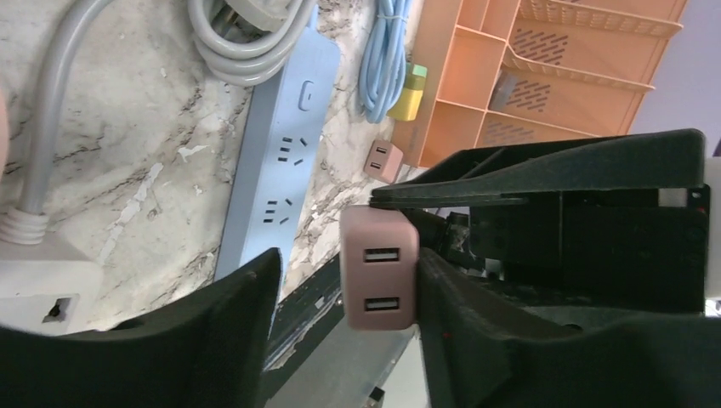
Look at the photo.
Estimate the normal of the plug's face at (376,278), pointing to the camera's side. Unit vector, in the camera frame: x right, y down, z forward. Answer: x=0.06, y=0.14, z=-0.99
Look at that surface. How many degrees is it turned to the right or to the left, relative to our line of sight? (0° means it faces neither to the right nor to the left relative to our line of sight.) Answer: right by 6 deg
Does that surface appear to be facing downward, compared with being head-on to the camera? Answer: yes
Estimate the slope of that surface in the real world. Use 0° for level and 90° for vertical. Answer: 60 deg
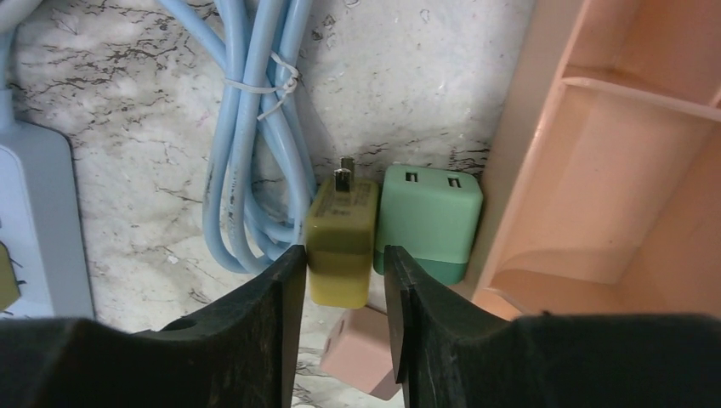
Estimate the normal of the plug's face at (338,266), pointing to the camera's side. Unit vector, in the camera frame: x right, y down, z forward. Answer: x=-0.09, y=0.49, z=-0.87
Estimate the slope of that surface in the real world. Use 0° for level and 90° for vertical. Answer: 2 deg
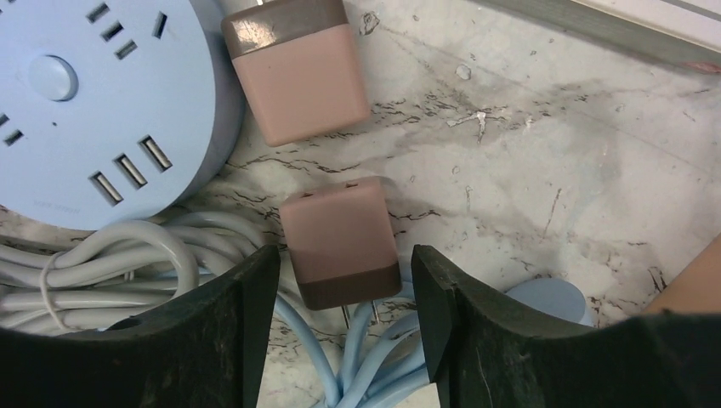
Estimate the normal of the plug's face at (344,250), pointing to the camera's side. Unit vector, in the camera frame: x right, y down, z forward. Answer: x=-0.05, y=0.21, z=-0.98
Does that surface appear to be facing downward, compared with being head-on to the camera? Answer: yes
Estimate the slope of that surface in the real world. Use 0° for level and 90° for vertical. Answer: 6 deg
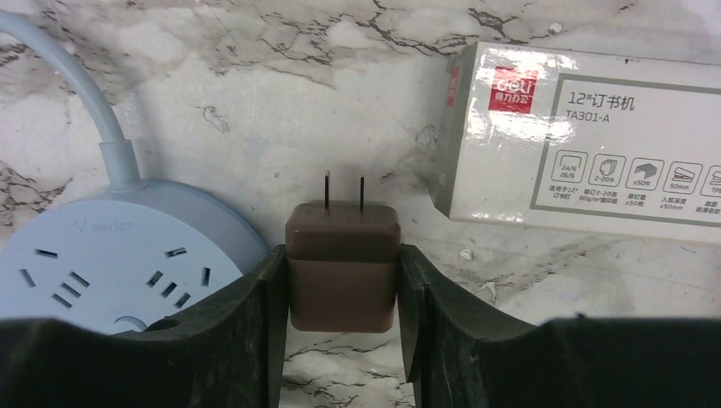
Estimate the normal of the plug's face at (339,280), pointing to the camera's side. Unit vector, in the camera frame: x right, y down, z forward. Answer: x=-0.01, y=0.31, z=-0.95
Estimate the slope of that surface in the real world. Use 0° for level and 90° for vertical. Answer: 3 deg
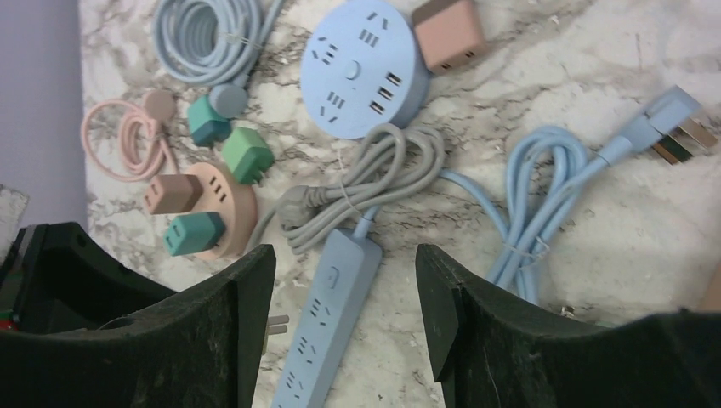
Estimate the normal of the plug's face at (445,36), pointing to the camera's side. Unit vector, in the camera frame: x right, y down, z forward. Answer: x=-0.52, y=0.14, z=-0.84
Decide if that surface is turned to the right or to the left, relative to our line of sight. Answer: left
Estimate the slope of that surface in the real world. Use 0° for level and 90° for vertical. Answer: 5 deg
